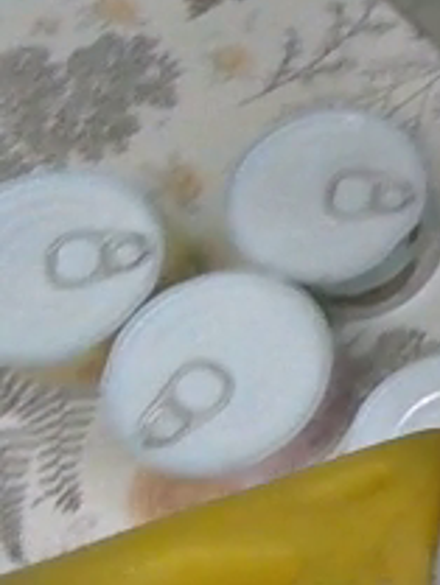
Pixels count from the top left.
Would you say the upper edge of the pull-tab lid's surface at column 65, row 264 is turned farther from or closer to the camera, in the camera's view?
Farther from the camera.
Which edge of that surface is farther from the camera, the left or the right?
The left edge.
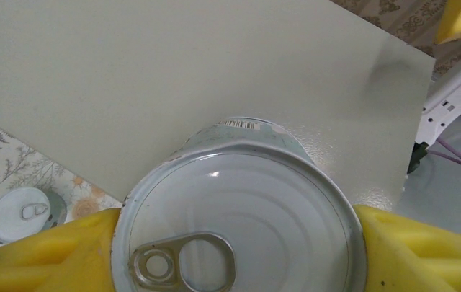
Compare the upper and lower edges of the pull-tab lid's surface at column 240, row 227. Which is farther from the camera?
The lower edge.
